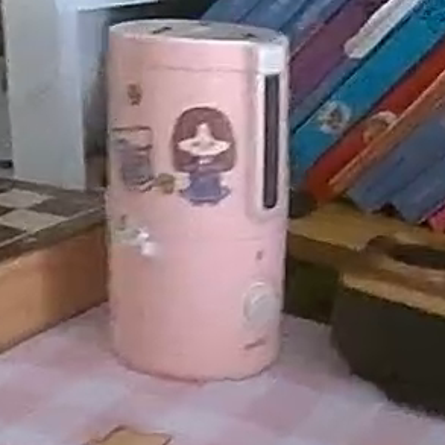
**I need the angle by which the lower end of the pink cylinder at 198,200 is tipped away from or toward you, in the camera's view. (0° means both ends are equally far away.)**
15 degrees away

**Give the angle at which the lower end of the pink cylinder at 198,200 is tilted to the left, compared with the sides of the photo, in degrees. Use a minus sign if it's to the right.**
-1

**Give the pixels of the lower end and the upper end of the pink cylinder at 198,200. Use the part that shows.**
198,380 and 193,21

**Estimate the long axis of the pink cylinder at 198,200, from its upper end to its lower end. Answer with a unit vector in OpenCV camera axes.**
(-0.02, 0.96, 0.27)

